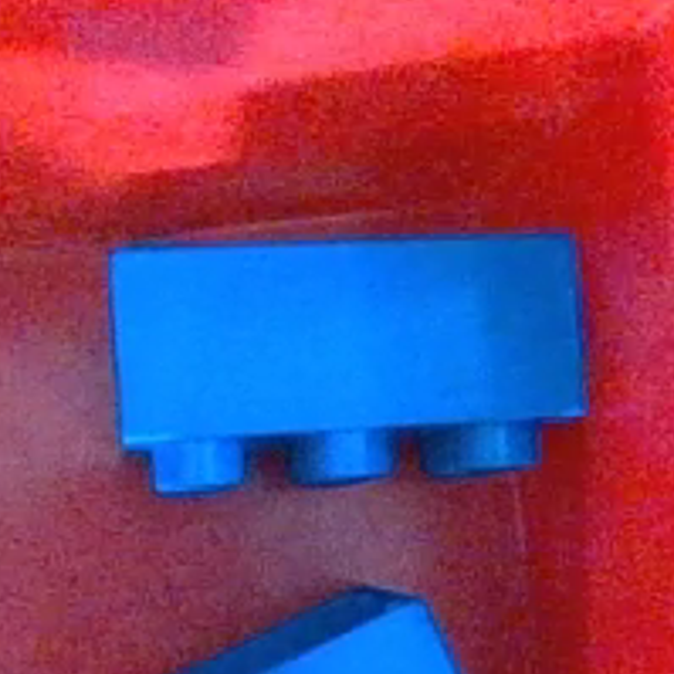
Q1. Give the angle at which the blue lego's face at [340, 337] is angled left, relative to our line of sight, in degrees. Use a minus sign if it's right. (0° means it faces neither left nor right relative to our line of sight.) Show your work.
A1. Normal (right, down, forward): (0.15, -0.12, -0.98)
Result: -9

